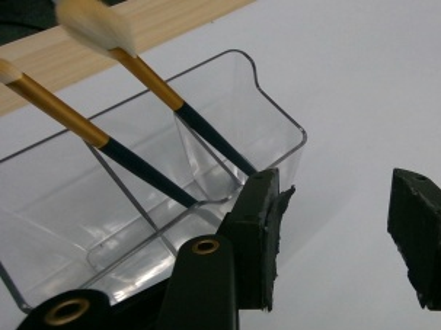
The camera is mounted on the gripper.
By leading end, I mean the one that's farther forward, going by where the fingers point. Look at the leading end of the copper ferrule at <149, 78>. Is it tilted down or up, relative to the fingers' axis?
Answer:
down
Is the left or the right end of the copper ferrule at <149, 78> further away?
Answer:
right
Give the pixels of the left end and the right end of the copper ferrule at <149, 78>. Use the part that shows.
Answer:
<114, 47> and <180, 106>
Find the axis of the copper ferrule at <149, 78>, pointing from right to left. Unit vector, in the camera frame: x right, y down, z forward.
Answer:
[-0.56, -0.47, -0.68]
